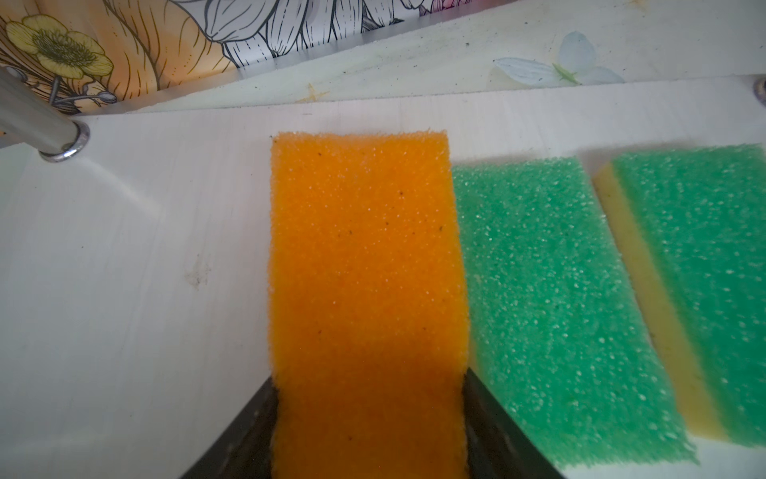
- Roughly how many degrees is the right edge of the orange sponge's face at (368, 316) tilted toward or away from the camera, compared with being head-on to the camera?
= 3 degrees away from the camera.
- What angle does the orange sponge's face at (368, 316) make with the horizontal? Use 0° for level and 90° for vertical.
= 10 degrees.
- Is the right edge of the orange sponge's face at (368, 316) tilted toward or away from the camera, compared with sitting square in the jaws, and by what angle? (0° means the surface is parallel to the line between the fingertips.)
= 3 degrees away from the camera.
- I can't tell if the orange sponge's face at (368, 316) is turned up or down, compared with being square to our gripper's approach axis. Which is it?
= Up.
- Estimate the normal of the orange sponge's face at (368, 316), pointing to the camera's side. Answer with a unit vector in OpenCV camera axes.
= [0.10, -0.23, -0.97]
